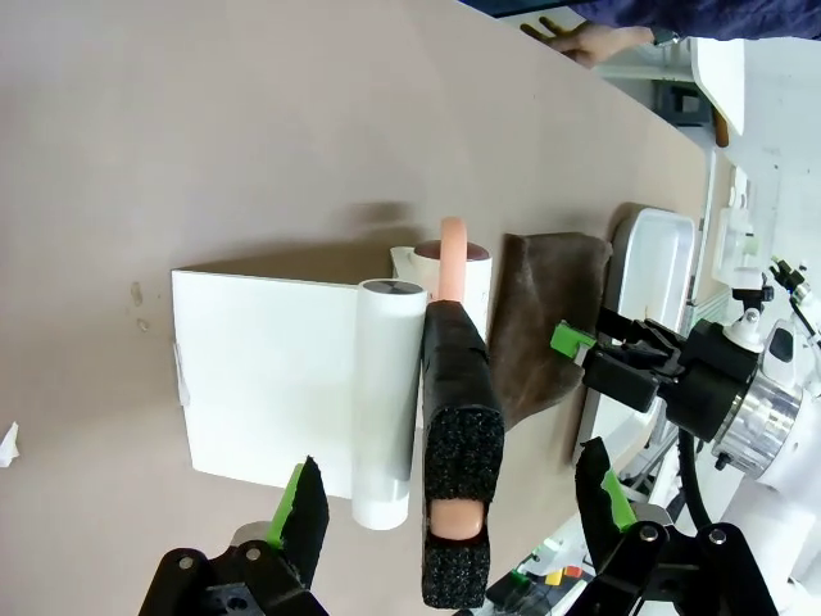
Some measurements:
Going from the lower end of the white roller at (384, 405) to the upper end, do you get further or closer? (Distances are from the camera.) Closer.
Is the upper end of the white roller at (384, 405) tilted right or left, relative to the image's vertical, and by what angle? 3 degrees right.
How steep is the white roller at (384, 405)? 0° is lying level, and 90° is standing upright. 0 degrees.
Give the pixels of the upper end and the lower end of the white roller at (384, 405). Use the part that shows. (391, 280) and (379, 529)
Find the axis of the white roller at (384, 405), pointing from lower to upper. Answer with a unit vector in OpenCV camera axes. (0.06, -0.96, -0.27)
